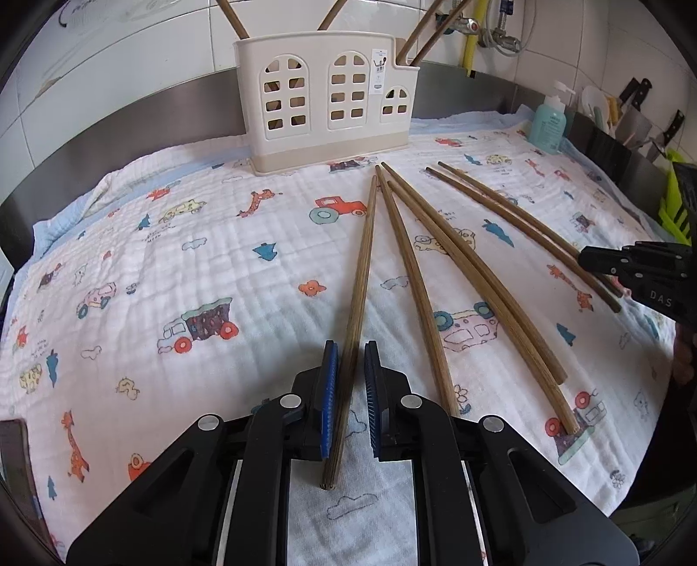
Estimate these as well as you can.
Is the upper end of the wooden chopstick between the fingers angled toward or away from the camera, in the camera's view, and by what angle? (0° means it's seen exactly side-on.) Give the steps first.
Ends: upper (x=375, y=175); lower (x=329, y=490)
Axis, lower to upper (right, down, forward): (0.14, -0.77, 0.62)
Result: 41 degrees away from the camera

